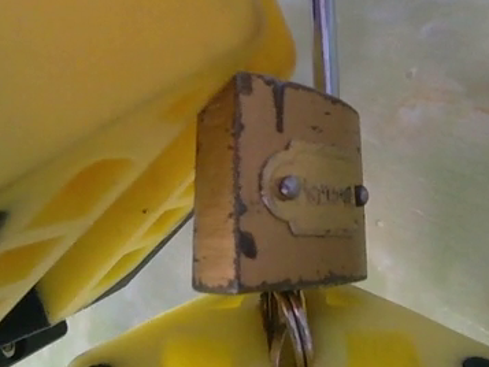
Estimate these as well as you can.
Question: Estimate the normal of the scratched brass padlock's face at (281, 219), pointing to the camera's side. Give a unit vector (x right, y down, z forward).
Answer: [0.66, -0.01, -0.75]

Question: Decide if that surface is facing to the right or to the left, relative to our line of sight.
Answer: right

